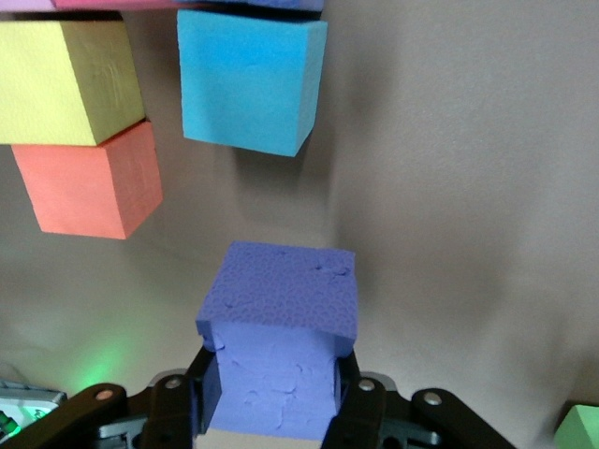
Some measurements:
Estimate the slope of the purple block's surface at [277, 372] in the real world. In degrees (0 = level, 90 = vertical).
6°.
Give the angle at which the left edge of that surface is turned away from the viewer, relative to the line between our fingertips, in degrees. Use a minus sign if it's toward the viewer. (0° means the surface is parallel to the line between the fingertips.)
6
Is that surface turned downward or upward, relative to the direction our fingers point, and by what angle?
23° downward.
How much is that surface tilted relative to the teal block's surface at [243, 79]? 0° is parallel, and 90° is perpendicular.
6°.
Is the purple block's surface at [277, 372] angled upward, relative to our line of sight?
No.
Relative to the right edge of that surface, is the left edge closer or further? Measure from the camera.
Further.
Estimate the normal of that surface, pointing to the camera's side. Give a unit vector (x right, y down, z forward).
(-0.11, 0.47, -0.88)
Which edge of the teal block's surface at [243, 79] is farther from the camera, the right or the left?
The left edge.
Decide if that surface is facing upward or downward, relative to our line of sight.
Downward.
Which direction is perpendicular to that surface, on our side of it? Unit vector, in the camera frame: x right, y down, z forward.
(-0.21, 0.49, -0.84)
